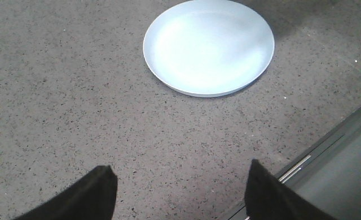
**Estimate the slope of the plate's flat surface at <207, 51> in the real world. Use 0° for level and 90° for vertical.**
0 deg

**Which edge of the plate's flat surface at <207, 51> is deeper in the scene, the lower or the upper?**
Upper

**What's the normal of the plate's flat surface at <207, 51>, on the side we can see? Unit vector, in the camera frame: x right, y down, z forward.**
x=-0.08, y=-0.53, z=-0.84

